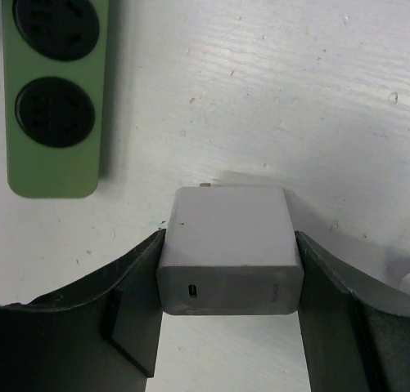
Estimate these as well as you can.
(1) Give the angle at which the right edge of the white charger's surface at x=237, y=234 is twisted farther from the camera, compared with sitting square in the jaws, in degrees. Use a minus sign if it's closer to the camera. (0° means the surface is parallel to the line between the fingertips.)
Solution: 1
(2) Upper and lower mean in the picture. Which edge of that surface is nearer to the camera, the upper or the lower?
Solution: The lower edge
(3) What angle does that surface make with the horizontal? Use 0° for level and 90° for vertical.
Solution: 70 degrees
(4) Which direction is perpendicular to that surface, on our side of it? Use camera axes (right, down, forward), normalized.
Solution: [-0.04, -0.83, -0.56]
